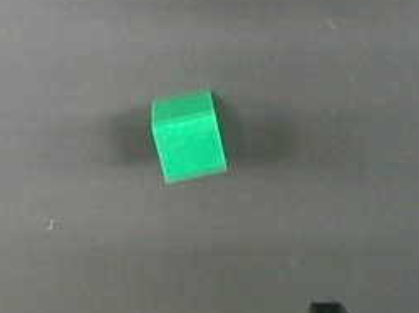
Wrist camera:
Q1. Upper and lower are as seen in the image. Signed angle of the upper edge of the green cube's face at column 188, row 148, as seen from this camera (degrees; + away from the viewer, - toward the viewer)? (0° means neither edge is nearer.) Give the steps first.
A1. Normal (right, down, forward): [0.10, 0.43, -0.90]
Result: -25

